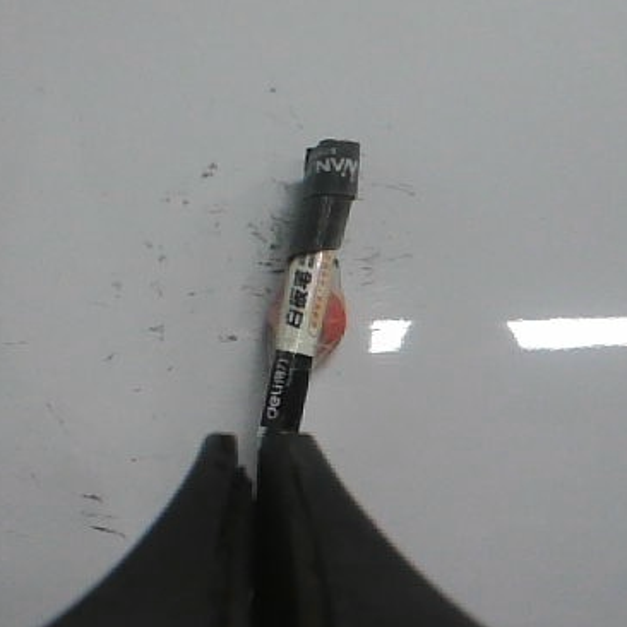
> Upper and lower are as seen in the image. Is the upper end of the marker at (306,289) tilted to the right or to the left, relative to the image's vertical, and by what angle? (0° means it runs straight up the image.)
12 deg to the right
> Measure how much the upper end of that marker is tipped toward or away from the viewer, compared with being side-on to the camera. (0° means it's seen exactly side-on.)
4 deg toward the viewer
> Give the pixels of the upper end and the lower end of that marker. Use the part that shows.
(337,139) and (275,439)
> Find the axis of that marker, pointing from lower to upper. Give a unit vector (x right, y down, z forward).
[0.20, -0.97, -0.10]
